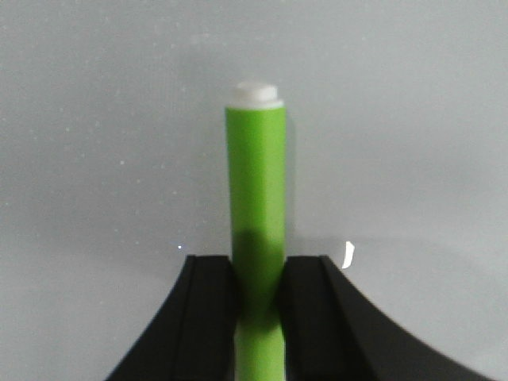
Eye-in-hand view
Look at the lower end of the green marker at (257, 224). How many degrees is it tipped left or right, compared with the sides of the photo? right by 1°
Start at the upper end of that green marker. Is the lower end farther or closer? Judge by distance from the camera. farther
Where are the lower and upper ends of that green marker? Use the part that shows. (260, 380) and (255, 82)
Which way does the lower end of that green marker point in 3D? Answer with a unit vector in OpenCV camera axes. [0.02, 0.92, 0.39]
